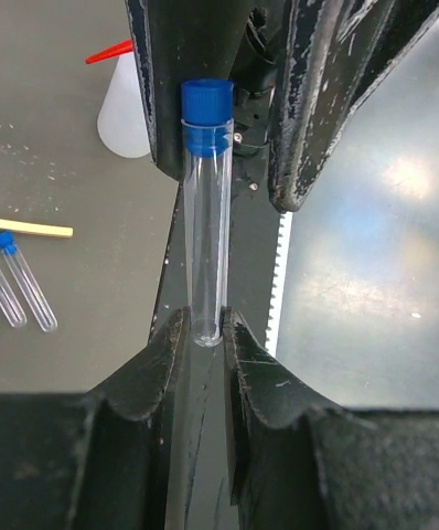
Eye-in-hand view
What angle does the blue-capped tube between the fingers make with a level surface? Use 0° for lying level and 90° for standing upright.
44°.
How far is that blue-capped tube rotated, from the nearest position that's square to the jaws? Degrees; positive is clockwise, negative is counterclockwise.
1
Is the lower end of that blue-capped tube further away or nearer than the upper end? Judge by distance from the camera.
Further away.
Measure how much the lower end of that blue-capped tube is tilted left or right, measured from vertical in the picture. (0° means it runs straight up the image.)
0°.
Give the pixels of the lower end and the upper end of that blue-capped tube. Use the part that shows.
(207, 347) and (207, 78)
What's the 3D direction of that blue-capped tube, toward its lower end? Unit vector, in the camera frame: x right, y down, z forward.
(-0.02, 0.80, 0.60)
